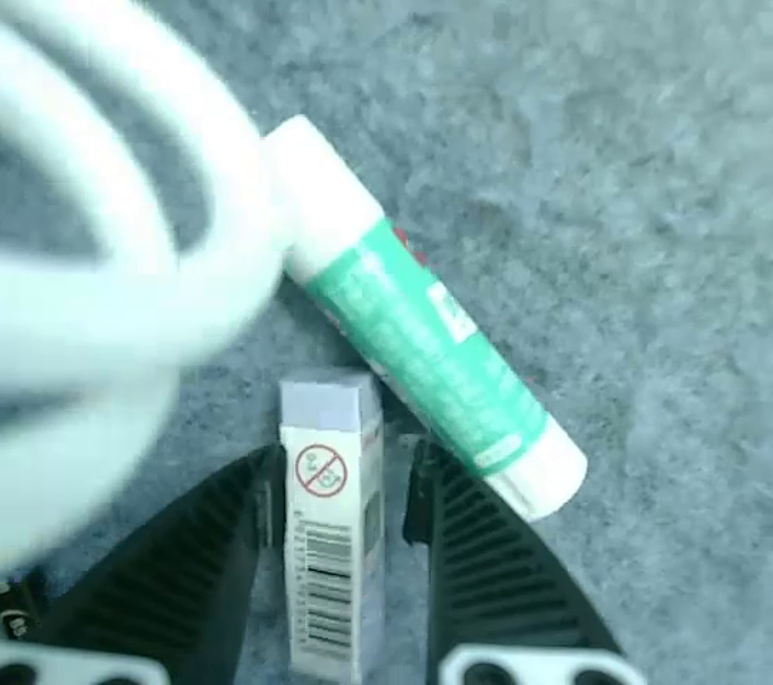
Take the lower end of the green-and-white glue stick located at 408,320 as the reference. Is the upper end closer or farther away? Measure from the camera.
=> closer
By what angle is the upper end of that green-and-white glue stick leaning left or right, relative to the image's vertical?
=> left by 38°
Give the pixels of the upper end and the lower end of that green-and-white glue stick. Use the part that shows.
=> 264,138 and 558,508
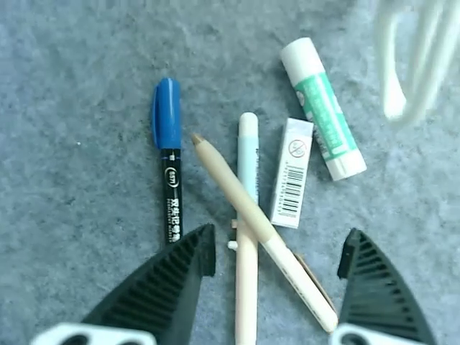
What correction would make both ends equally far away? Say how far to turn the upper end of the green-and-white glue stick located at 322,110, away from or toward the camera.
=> turn it toward the camera by 8°
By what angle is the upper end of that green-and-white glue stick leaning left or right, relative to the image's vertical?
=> left by 24°
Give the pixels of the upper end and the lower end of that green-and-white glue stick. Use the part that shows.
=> 291,42 and 352,175
